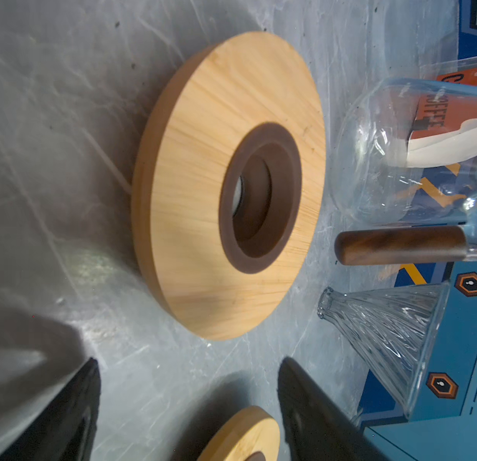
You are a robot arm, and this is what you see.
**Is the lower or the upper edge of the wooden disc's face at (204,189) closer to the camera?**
upper

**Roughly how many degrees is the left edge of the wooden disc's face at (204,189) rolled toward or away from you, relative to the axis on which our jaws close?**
41 degrees toward

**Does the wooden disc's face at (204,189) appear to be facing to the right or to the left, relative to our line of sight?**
right

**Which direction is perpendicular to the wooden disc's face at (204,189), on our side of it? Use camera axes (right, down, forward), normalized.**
x=0.78, y=0.22, z=-0.59

